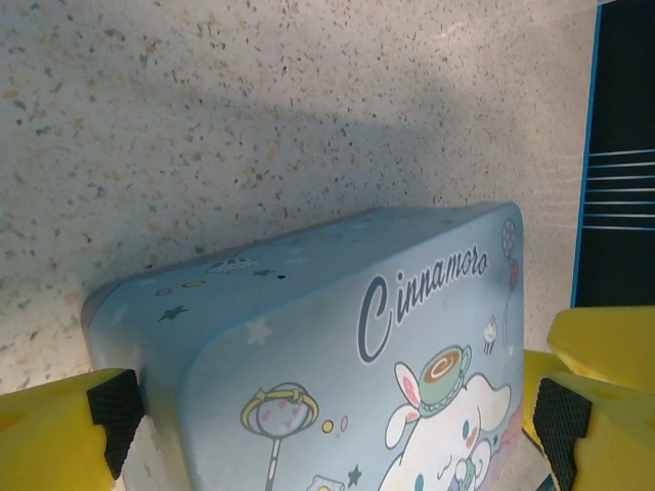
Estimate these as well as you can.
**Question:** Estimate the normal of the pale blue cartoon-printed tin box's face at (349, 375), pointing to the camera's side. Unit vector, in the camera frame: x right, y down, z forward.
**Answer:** [0.70, 0.05, -0.72]

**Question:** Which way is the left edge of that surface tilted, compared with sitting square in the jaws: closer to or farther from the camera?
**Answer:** closer to the camera

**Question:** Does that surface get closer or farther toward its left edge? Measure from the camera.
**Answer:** closer

